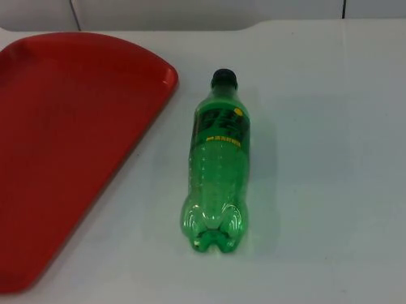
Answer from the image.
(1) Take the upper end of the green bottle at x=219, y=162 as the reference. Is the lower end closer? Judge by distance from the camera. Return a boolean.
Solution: true
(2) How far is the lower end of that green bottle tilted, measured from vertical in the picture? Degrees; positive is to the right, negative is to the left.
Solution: -4
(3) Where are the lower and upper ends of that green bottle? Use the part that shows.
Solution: x=213, y=252 and x=225, y=69
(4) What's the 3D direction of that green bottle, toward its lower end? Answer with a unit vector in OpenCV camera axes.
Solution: (-0.08, 0.77, -0.64)
